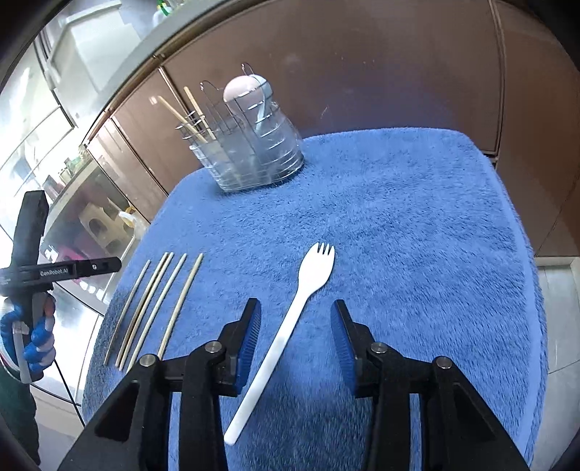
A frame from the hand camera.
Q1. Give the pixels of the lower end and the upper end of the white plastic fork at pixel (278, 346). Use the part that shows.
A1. (226, 444) and (327, 243)

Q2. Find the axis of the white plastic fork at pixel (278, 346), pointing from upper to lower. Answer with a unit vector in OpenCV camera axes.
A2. (-0.43, 0.79, -0.43)

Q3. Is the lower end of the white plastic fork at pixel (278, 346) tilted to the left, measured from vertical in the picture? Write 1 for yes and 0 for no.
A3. 1

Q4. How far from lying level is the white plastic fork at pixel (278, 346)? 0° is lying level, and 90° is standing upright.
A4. 2 degrees

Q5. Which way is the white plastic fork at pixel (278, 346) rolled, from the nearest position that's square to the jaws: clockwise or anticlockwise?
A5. Clockwise

